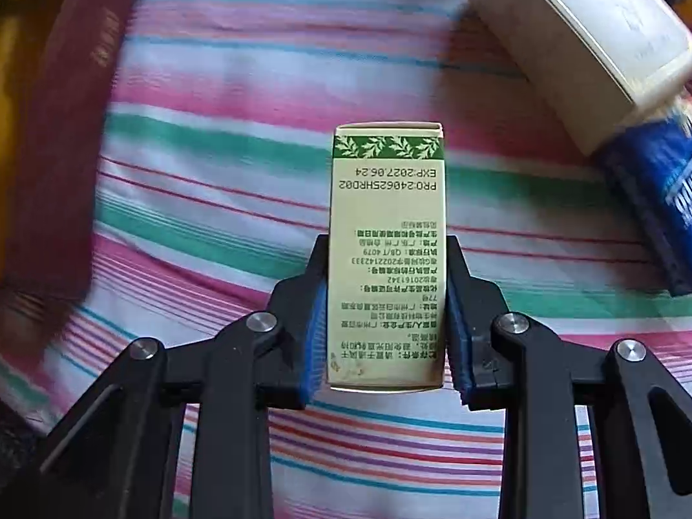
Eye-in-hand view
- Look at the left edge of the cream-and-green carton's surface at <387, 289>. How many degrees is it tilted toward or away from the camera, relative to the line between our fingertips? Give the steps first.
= Normal (right, down, forward): x=-0.13, y=-0.12, z=-0.98
Line between the fingertips: x=1.00, y=0.02, z=-0.09
Result: 2 degrees away
